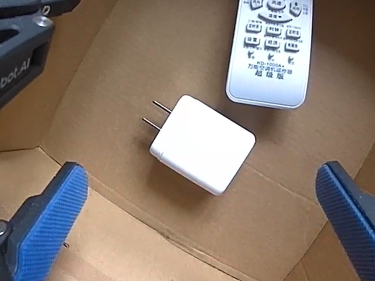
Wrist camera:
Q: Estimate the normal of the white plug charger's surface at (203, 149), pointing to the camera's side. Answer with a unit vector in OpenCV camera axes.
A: (-0.11, 0.04, -0.99)
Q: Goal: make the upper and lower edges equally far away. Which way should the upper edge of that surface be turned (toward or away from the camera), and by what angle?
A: turn it 4° away from the camera
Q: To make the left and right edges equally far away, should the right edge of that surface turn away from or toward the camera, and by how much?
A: turn it 3° away from the camera
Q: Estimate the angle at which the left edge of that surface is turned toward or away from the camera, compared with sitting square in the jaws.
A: 4° away
